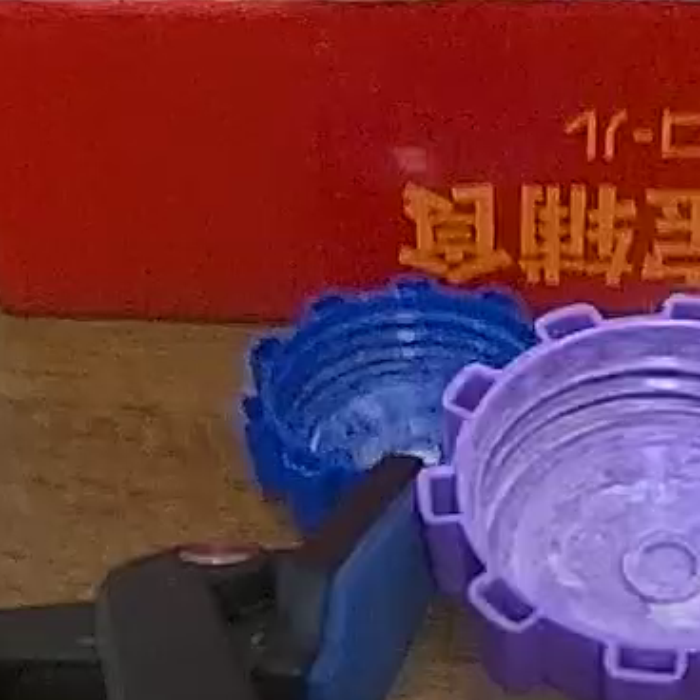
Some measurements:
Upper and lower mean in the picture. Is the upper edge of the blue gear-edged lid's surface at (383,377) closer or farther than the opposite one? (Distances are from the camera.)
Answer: Farther
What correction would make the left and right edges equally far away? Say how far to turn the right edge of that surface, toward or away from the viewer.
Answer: 0 deg
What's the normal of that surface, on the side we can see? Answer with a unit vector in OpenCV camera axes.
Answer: [-0.01, -0.63, -0.78]
